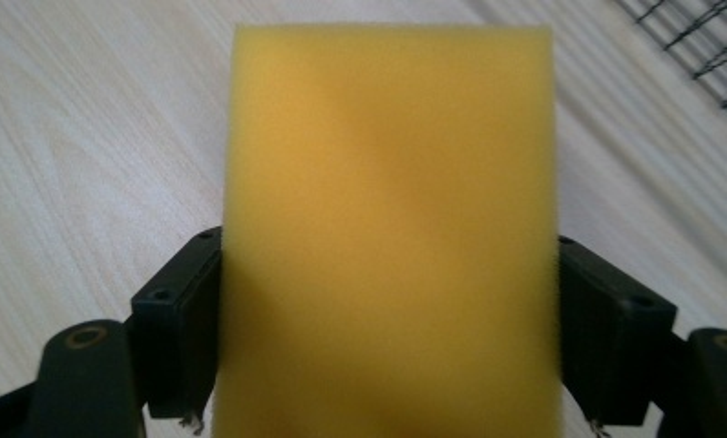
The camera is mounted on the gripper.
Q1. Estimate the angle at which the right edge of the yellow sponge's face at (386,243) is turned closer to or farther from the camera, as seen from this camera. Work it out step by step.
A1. Normal (right, down, forward): (0.04, -0.05, -1.00)
Result: 5° farther from the camera

